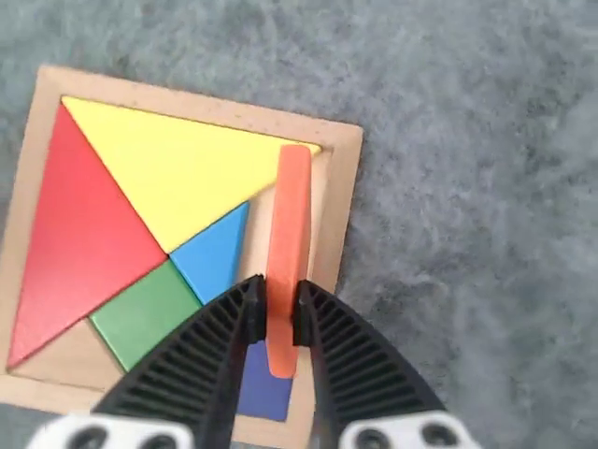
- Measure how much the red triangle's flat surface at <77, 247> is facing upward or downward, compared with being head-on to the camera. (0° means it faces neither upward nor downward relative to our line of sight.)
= 0 degrees
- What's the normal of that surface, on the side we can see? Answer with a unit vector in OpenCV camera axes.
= [0.01, -0.05, -1.00]
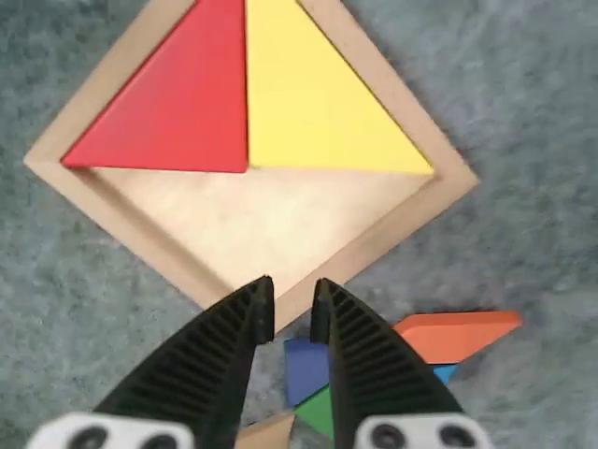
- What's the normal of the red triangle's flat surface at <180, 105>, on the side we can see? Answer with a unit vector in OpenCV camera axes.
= [-0.01, 0.42, -0.91]
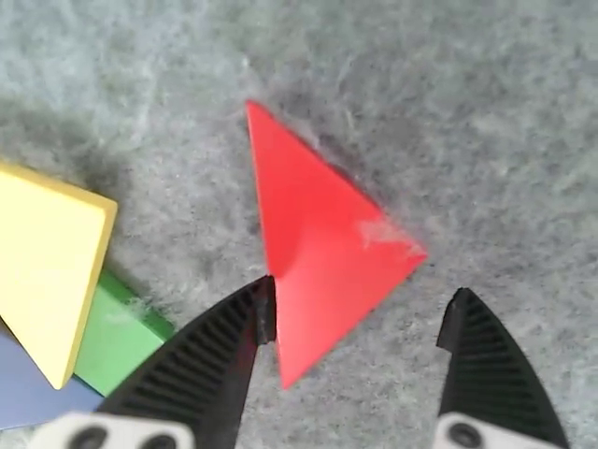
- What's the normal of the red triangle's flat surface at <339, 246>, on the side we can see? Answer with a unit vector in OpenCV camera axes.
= [-0.01, 0.29, -0.96]
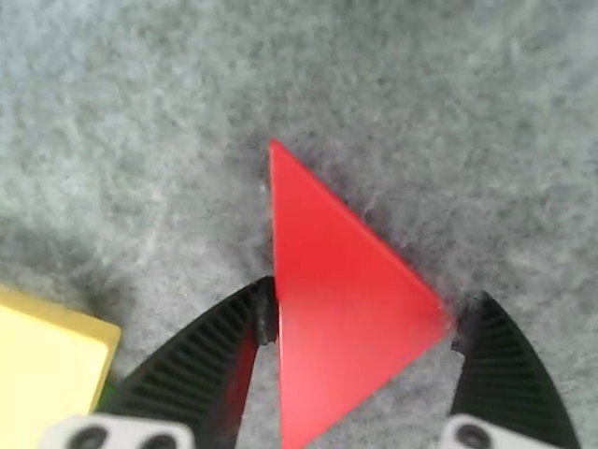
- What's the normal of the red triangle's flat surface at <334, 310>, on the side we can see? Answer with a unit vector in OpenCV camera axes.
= [-0.09, 0.35, -0.93]
